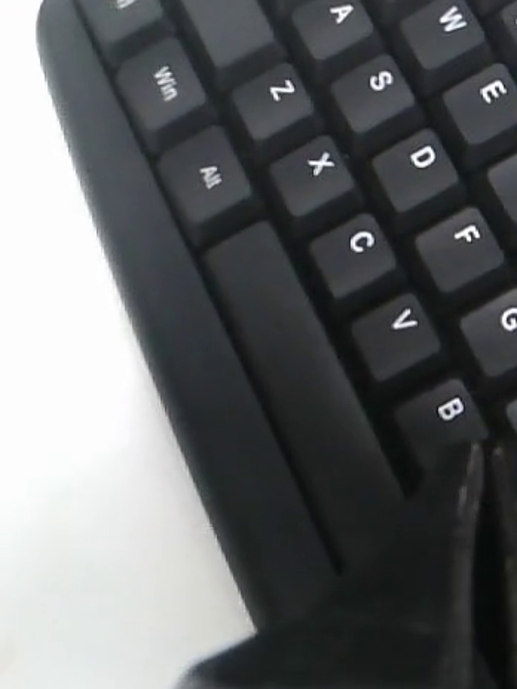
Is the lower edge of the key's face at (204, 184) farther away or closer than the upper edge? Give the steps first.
Normal (right, down, forward): (-0.45, -0.12, -0.89)
Result: closer

